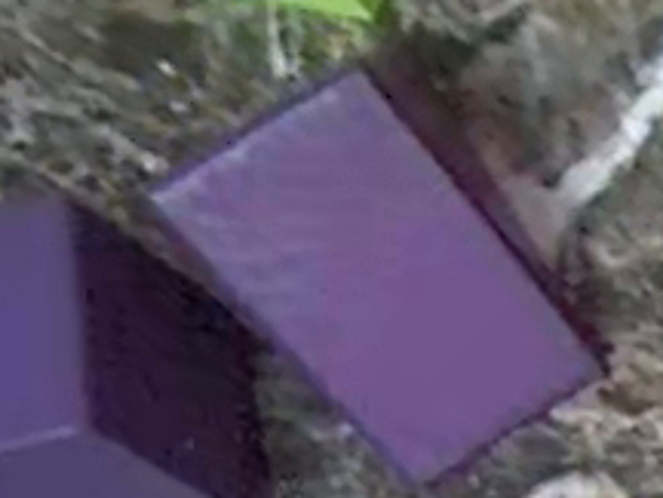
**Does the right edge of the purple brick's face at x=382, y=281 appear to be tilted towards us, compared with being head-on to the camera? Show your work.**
Normal (right, down, forward): (-0.18, 0.09, -0.98)
Result: Yes.

